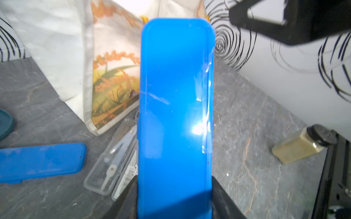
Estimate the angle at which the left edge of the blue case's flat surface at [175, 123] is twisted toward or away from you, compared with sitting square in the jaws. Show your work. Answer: Normal (right, down, forward): x=-0.02, y=-0.03, z=-1.00
Line between the fingertips: x=1.00, y=0.00, z=0.01
Result: away from me by 2°
